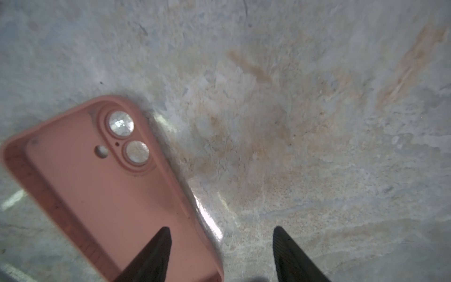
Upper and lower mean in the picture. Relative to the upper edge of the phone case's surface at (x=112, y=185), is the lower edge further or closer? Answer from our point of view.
further
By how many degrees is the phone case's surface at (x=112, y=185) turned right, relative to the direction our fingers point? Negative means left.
6
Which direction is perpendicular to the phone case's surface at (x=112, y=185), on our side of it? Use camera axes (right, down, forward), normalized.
x=0.13, y=0.28, z=-0.95
